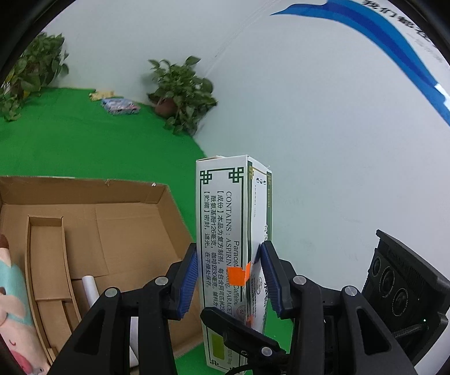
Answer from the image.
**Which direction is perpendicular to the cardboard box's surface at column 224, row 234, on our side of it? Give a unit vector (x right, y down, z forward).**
x=-0.42, y=-0.09, z=-0.90

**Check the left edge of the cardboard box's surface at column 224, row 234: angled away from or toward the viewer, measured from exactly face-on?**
away

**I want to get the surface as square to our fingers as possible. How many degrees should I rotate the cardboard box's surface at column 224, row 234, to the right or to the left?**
turn it right by 24°

